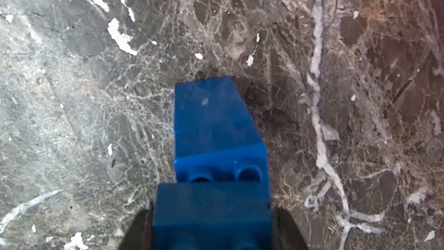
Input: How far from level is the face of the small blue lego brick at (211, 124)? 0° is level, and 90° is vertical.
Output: 90°
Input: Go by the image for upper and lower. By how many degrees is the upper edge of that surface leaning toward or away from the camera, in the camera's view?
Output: Away by 65°
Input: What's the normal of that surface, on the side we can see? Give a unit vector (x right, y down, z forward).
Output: (-0.11, -0.90, -0.43)
